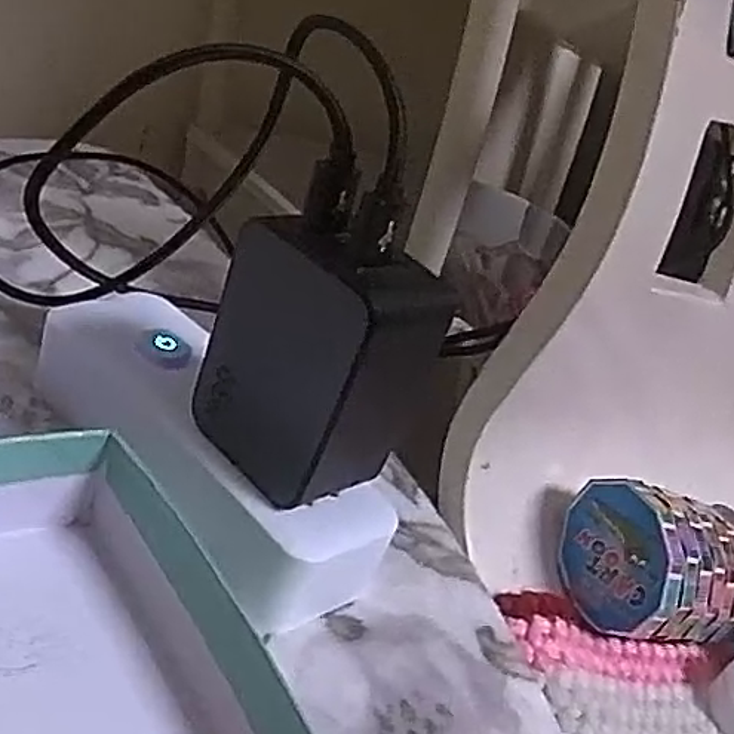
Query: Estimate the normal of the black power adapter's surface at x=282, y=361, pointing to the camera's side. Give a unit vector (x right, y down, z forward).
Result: x=-0.56, y=0.18, z=-0.81
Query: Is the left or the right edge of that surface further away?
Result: the left edge
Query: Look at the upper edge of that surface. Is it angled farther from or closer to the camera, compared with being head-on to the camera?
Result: closer to the camera
